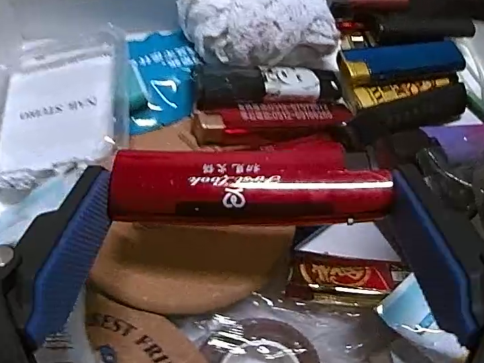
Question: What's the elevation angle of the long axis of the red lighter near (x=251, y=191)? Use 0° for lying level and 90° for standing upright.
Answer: 8 degrees

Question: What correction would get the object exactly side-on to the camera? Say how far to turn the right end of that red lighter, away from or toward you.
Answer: 0 degrees

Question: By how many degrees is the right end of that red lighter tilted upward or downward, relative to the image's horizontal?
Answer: 0 degrees

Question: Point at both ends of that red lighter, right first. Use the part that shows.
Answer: (x=394, y=186) and (x=108, y=186)

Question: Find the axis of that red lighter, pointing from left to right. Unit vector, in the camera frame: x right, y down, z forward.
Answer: x=1.00, y=0.01, z=-0.02

